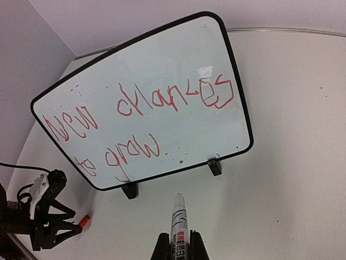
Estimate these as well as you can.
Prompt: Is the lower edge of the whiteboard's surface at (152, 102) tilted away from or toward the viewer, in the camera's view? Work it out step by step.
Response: Normal (right, down, forward): x=-0.02, y=0.60, z=-0.80
Result: Away

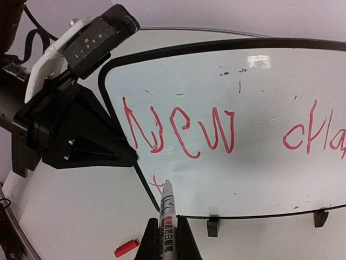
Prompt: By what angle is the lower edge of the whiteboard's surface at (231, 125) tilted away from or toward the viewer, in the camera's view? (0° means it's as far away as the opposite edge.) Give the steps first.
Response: Normal (right, down, forward): x=-0.18, y=0.61, z=-0.77
Result: Away by 36 deg

